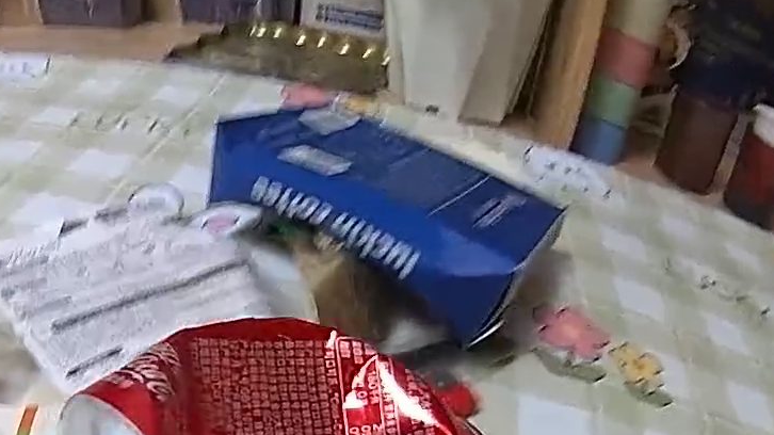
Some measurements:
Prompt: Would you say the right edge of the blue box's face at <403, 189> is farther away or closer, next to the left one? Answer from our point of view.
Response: farther away

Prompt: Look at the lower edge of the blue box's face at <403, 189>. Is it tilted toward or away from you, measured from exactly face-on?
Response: toward

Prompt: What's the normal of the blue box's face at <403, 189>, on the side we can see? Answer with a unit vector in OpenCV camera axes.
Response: (0.25, -0.88, -0.40)

